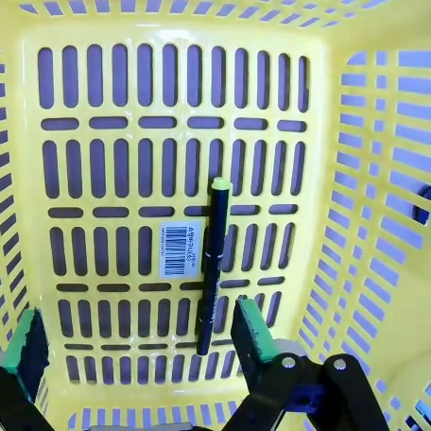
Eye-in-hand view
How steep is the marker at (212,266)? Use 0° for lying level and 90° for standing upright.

1°

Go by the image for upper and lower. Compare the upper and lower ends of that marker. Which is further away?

lower

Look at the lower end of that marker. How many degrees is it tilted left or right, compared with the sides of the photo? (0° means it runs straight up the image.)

left by 6°

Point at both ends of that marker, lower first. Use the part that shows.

(201,355) and (220,178)

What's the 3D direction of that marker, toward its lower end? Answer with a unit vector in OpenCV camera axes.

(-0.07, 0.93, 0.37)

